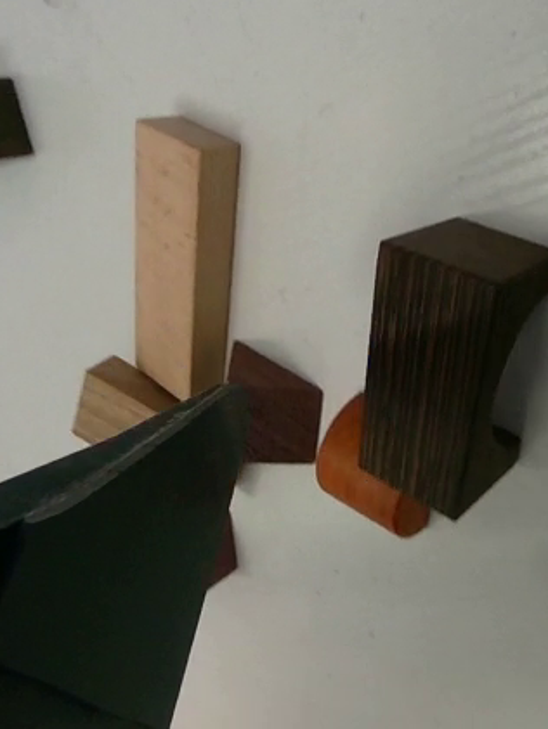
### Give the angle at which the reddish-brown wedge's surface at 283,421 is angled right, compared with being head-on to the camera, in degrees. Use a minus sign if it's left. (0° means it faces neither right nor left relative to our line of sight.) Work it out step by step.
Normal (right, down, forward): x=-0.05, y=0.51, z=-0.86
Result: -2

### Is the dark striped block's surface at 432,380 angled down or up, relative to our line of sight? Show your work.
Normal (right, down, forward): x=-0.73, y=0.33, z=-0.60
Result: Down.

